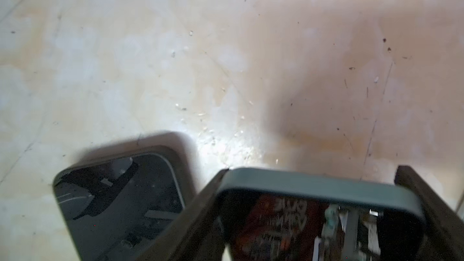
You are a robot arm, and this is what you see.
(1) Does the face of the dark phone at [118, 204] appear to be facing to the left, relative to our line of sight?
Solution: yep
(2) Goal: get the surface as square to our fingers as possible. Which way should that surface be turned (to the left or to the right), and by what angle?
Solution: turn it 3° right
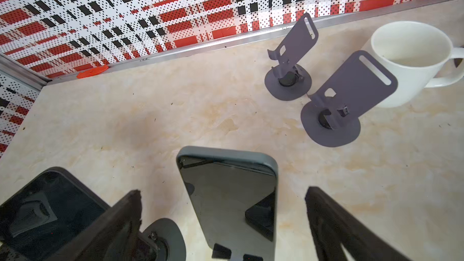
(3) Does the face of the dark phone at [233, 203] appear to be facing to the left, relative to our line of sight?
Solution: yep
